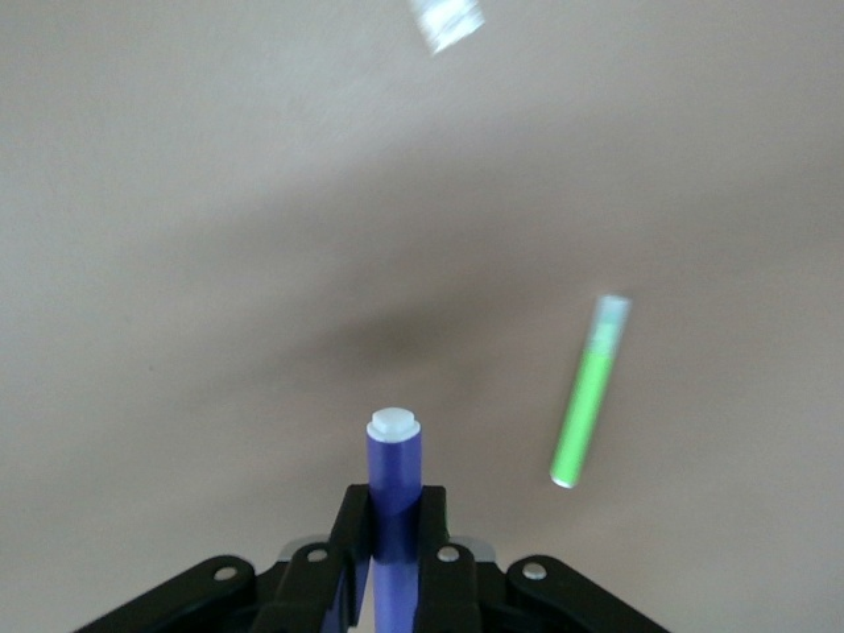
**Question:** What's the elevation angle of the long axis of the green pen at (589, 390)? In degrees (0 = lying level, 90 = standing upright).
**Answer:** 3 degrees

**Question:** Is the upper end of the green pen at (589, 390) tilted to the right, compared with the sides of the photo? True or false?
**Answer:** true

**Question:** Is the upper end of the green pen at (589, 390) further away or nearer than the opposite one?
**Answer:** nearer

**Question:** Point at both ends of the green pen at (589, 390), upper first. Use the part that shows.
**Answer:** (615, 295) and (561, 486)

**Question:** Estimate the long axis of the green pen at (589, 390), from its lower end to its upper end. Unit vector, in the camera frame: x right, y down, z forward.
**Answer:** x=0.15, y=-0.94, z=-0.30

